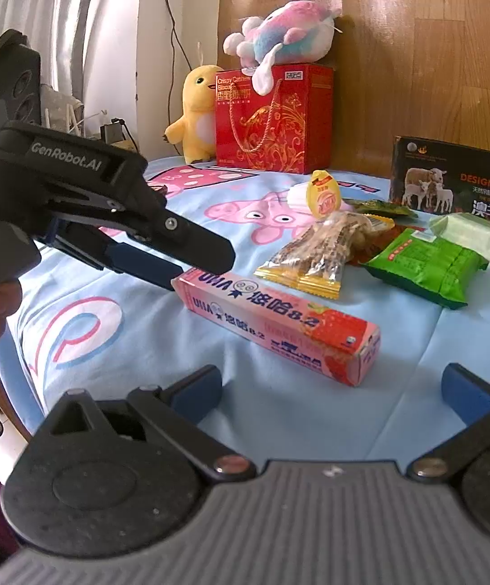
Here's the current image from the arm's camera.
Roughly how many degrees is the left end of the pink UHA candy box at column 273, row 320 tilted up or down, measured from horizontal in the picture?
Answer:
23° up
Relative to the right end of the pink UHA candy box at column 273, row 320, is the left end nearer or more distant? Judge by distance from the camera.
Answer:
more distant
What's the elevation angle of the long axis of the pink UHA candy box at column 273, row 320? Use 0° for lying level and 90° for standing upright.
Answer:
1°
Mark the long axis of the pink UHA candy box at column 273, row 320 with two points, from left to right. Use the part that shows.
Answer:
column 174, row 277 and column 375, row 360
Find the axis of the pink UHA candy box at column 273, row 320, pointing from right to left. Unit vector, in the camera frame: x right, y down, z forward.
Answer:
x=-0.72, y=-0.28, z=0.63
